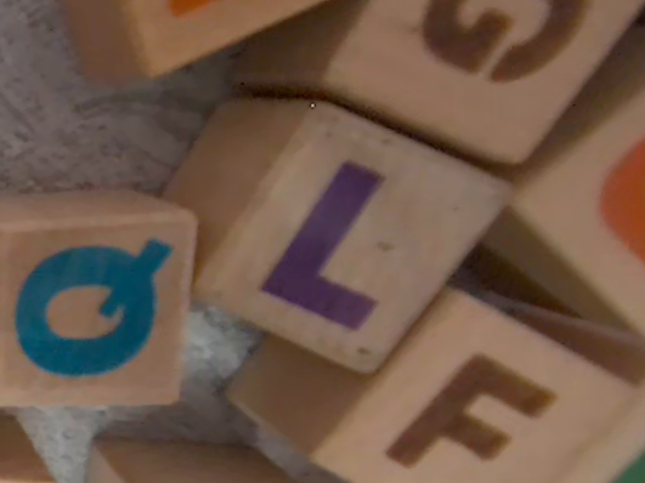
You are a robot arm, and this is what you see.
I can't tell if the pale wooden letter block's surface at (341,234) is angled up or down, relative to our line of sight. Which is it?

Down

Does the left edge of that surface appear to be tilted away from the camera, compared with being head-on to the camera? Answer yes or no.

No

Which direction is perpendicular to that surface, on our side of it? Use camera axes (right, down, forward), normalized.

x=0.45, y=0.20, z=-0.87

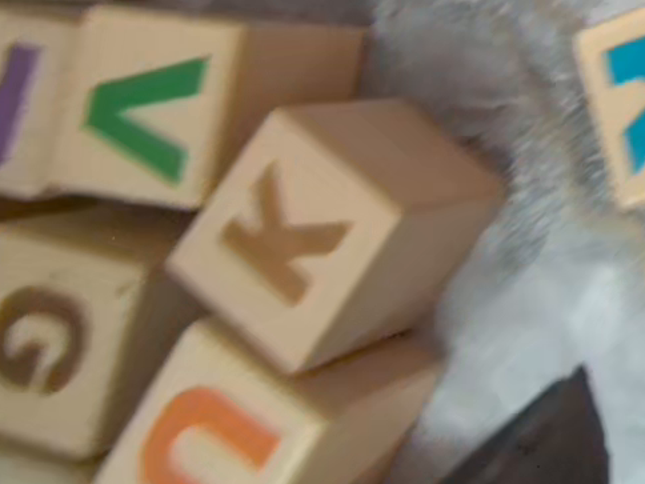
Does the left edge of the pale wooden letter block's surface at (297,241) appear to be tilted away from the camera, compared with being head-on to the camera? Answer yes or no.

Yes

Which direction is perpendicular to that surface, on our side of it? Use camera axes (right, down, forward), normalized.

x=-0.64, y=0.12, z=-0.76

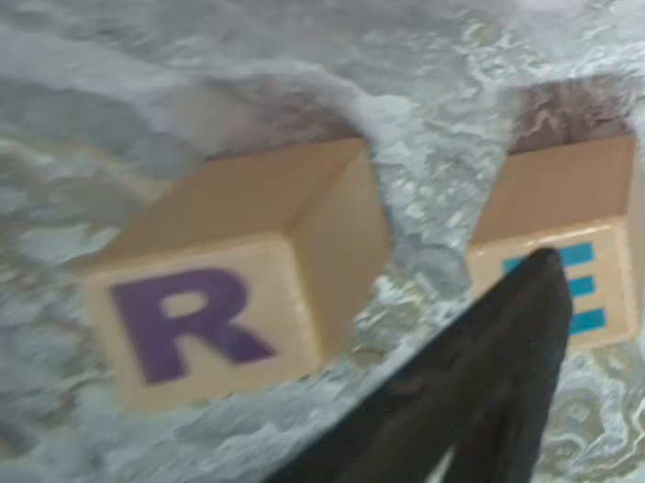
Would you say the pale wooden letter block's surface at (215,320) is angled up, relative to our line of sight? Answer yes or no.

No

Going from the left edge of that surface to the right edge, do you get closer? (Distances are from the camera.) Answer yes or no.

Yes

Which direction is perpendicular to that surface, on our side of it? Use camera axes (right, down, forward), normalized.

x=-0.33, y=0.57, z=-0.75

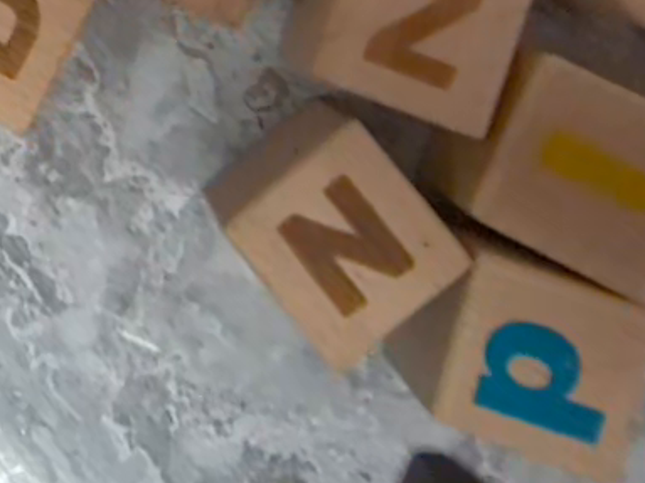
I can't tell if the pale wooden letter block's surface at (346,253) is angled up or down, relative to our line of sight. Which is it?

Down

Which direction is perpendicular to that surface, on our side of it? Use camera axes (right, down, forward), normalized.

x=0.21, y=0.23, z=-0.95

